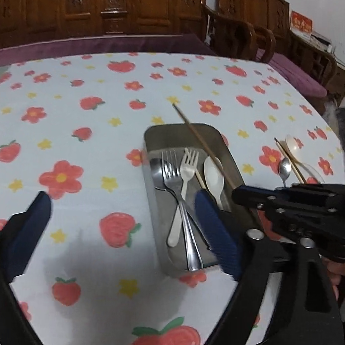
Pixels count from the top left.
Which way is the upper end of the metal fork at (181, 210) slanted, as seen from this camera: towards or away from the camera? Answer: away from the camera
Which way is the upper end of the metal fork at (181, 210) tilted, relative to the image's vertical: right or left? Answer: left
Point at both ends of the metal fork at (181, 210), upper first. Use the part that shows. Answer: (163, 150) and (197, 270)
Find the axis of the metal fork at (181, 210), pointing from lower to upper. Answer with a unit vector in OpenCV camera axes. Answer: [-0.26, -0.80, 0.54]
